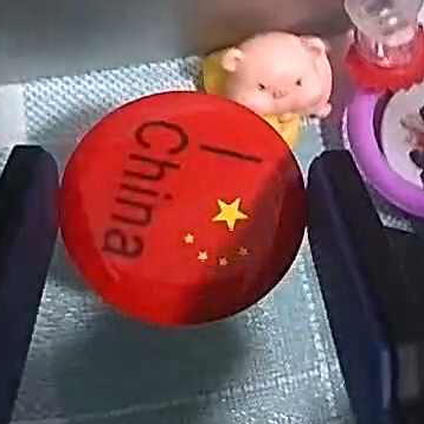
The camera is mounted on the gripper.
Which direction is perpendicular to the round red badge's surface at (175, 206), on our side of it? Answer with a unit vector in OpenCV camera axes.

x=-0.03, y=-0.29, z=-0.96

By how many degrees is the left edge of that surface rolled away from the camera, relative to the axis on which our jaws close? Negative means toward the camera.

5

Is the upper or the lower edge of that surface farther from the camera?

the upper edge

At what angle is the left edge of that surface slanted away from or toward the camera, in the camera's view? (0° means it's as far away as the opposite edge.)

away from the camera by 4 degrees

